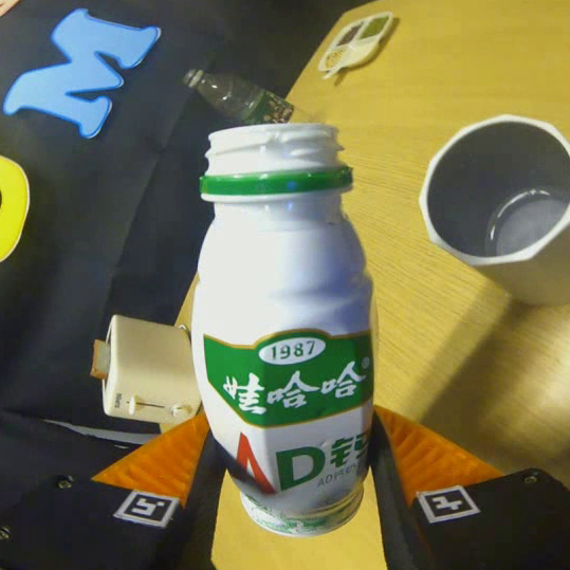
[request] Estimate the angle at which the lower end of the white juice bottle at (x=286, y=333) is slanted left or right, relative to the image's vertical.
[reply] Right by 5 degrees
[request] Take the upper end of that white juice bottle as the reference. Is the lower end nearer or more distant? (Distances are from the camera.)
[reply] More distant
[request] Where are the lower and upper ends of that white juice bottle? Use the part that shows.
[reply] (x=306, y=536) and (x=273, y=123)
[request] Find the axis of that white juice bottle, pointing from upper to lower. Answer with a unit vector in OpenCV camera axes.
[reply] [0.06, 0.98, 0.21]
